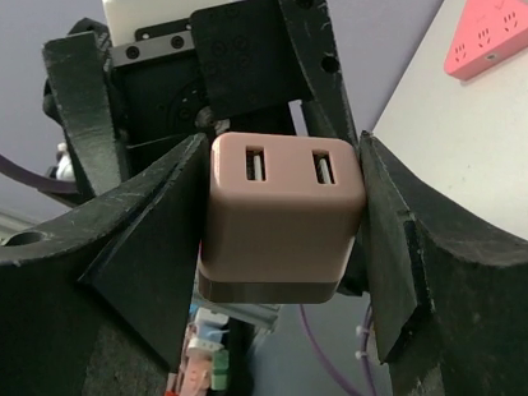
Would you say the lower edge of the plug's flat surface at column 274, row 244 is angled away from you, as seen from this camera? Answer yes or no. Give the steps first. Normal (right, down, forward): [0.08, 0.68, -0.72]
Result: yes
